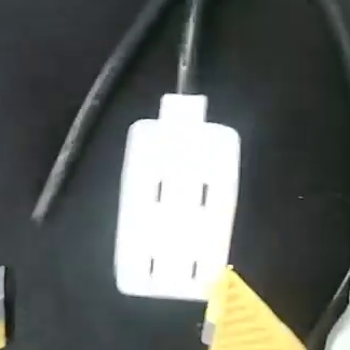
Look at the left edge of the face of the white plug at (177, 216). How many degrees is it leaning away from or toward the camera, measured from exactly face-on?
Toward by 7°
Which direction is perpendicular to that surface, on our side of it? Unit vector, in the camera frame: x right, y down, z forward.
[0.11, 0.06, -0.99]
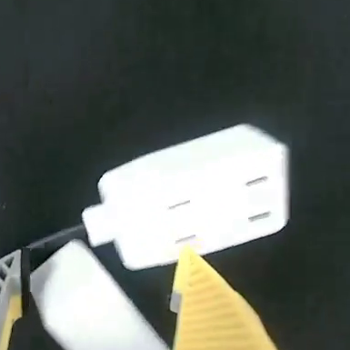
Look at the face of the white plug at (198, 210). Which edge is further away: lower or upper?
Lower
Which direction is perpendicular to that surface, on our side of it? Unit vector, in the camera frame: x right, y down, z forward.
[0.24, 0.35, -0.91]
